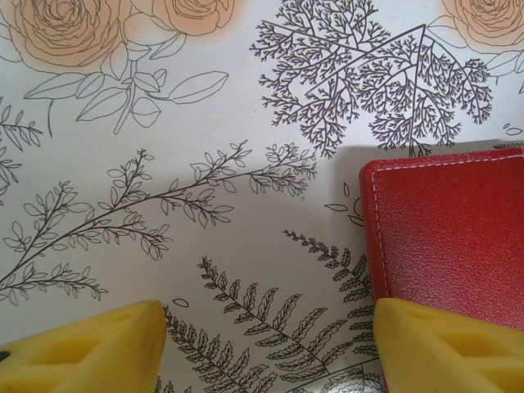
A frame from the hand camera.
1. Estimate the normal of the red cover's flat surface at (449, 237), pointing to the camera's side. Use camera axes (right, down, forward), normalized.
(0.10, -0.01, -1.00)
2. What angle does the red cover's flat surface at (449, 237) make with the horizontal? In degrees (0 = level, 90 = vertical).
2 deg
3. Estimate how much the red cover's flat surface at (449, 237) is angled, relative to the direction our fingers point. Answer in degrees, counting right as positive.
8
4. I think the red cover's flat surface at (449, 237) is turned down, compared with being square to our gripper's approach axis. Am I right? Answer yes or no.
no
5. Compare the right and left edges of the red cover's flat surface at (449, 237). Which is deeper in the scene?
right
